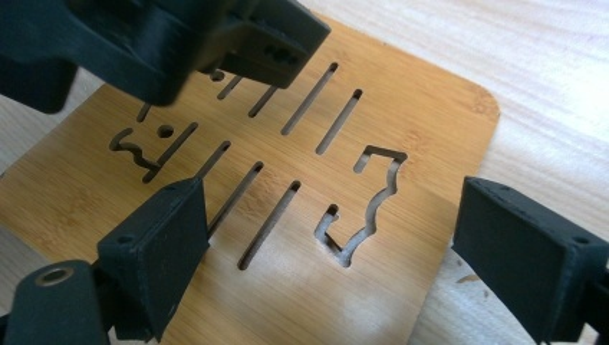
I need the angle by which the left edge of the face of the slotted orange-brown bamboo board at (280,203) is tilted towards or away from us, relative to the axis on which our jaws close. 1° away from us
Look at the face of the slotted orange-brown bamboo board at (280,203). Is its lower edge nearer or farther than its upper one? nearer
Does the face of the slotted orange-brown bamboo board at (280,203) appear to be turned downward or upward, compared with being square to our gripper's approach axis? upward
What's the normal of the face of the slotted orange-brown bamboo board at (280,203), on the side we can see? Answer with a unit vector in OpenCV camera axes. x=0.00, y=-0.35, z=-0.94
